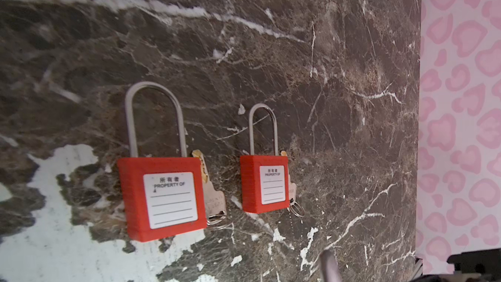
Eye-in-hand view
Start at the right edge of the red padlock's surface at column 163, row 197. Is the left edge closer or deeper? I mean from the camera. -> Closer
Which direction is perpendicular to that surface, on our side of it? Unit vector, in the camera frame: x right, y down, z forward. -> (0.60, -0.07, -0.80)
